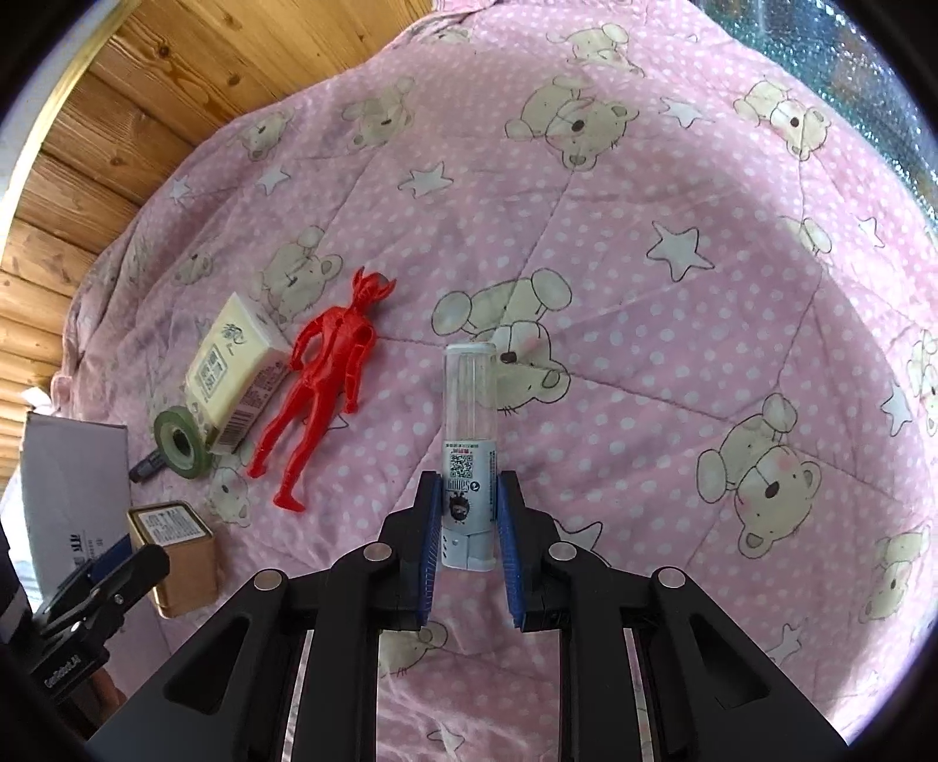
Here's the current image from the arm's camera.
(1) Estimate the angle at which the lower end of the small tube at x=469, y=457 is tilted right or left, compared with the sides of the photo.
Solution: Right by 1°
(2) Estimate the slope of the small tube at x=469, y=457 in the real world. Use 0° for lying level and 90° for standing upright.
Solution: 6°
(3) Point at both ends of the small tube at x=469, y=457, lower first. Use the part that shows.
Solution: x=470, y=571 and x=467, y=342
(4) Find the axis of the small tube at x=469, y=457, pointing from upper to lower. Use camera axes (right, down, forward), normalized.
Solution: (0.02, 0.96, -0.28)
